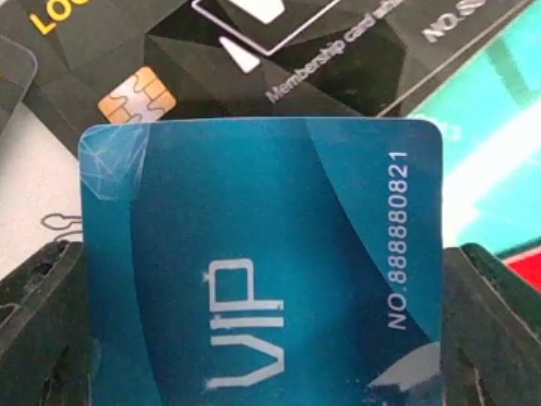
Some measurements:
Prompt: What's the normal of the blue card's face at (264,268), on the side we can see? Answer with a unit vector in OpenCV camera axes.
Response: x=-0.01, y=0.25, z=-0.97

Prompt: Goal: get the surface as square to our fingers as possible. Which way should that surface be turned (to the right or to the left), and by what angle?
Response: turn it right by 1 degree

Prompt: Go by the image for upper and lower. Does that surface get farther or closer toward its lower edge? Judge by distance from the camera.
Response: farther

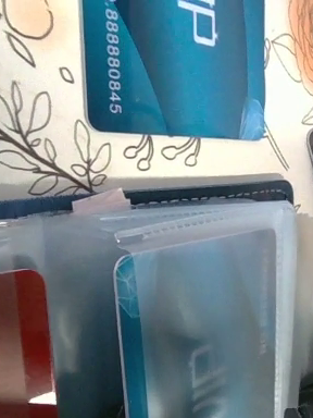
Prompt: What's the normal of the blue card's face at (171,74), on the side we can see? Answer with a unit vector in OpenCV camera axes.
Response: x=0.61, y=0.03, z=-0.79

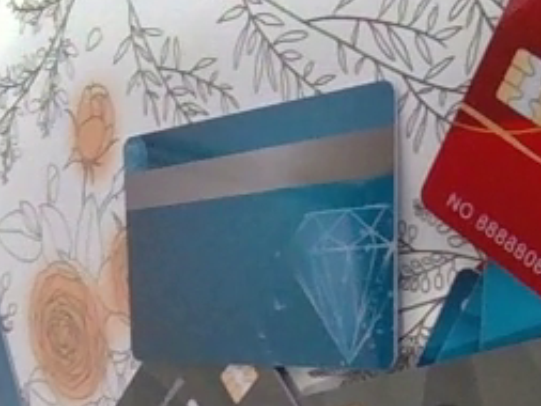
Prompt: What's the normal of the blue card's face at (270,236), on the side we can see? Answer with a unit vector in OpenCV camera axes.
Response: x=-0.73, y=-0.06, z=-0.68

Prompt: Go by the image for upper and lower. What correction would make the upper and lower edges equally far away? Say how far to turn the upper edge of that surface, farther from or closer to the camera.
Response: turn it closer to the camera by 3 degrees

